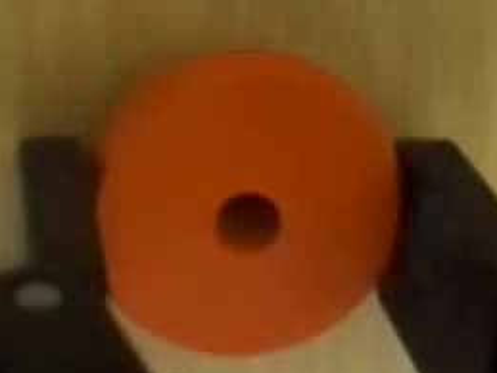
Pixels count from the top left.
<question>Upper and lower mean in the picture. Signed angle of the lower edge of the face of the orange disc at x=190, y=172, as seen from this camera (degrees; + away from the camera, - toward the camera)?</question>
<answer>13</answer>
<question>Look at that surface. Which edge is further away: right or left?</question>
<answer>the right edge</answer>
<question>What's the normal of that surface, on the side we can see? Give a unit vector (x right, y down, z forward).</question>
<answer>x=0.21, y=0.24, z=-0.95</answer>
